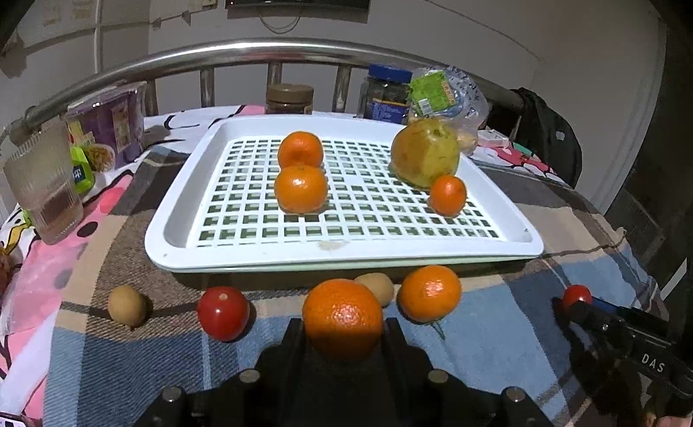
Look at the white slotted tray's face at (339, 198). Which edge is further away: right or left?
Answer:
The right edge.
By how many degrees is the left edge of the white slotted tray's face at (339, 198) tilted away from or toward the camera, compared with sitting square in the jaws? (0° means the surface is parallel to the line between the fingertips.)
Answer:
Toward the camera by 8 deg.
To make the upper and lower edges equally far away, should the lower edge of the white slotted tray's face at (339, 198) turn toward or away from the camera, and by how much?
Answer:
Turn it away from the camera by 56 deg.
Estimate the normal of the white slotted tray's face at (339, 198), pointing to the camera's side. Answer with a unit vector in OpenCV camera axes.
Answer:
(0.16, -0.79, -0.59)
